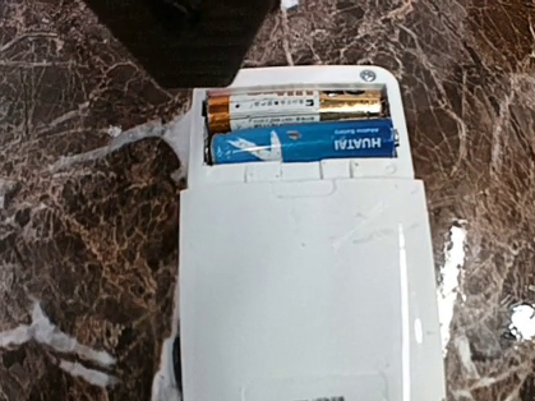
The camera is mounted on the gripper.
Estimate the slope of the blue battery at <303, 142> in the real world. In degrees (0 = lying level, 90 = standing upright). 2 degrees
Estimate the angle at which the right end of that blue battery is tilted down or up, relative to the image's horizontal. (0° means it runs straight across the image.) up by 5 degrees
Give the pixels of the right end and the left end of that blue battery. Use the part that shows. <396, 137> and <210, 152>
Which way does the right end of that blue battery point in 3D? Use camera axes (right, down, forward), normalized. (0.99, -0.09, -0.07)
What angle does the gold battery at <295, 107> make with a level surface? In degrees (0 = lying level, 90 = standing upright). 0 degrees
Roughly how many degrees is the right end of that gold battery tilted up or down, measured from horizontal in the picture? up by 4 degrees
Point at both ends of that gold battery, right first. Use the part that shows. <384, 104> and <207, 116>
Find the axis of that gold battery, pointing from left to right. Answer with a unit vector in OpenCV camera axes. (1.00, -0.09, -0.03)
